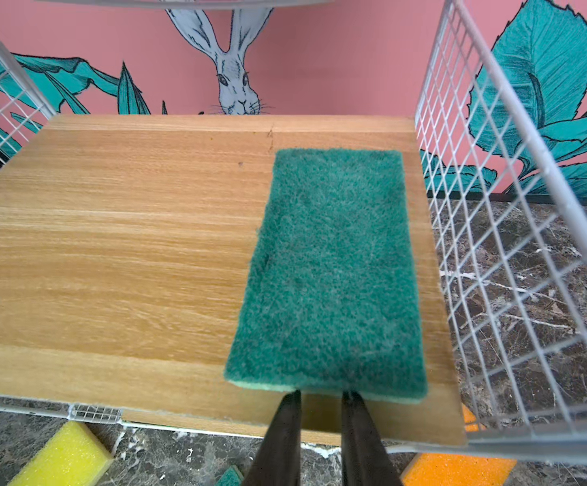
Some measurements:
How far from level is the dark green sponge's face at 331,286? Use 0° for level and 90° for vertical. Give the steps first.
Normal (right, down, forward): [-0.13, -0.57, -0.81]
Up: [-0.13, -0.58, -0.81]
Result: 0 degrees
